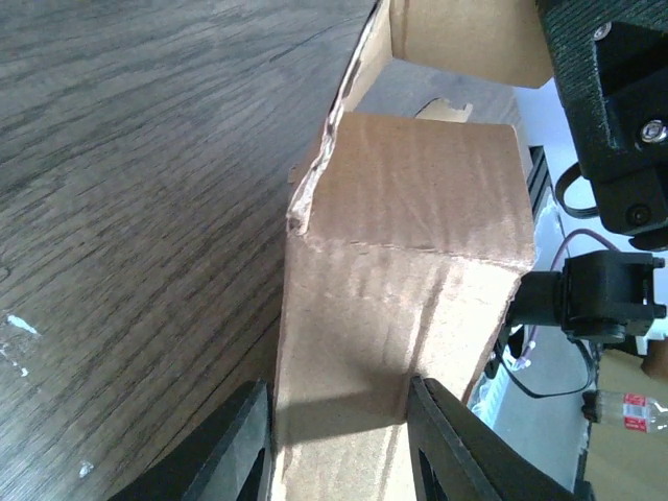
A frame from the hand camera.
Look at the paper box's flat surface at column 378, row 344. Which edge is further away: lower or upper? Lower
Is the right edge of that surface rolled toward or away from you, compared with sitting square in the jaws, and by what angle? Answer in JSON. {"direction": "away", "degrees": 1}
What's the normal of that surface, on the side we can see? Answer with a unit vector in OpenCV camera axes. x=0.00, y=0.40, z=-0.92
